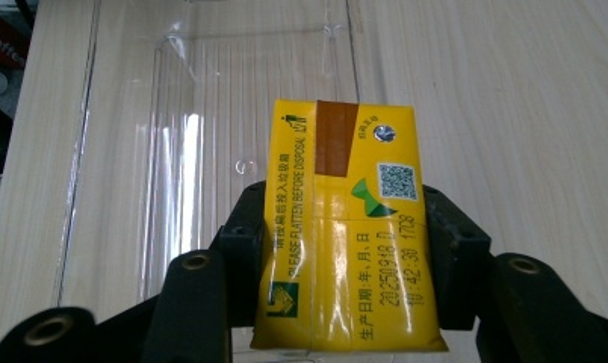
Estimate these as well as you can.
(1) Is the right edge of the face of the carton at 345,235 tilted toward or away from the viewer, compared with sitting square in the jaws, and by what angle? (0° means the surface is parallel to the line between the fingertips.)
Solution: 2 degrees toward the viewer
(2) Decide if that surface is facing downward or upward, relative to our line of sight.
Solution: Upward
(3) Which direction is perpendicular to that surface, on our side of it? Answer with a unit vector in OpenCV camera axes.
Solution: (-0.03, -0.38, -0.92)
